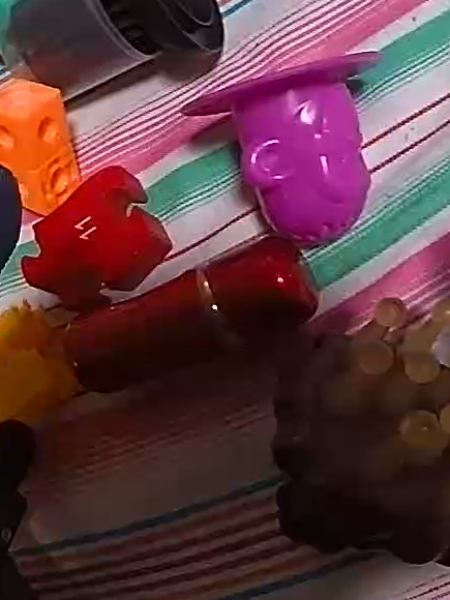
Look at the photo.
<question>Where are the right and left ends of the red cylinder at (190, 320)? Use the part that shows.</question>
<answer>(308, 269) and (70, 363)</answer>
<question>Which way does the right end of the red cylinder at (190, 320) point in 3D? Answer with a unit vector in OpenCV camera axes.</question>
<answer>x=0.87, y=-0.39, z=-0.31</answer>
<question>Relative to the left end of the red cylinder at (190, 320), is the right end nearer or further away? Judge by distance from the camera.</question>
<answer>nearer</answer>
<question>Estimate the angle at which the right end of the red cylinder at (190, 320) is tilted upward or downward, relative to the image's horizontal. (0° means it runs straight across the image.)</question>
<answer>upward by 22°</answer>
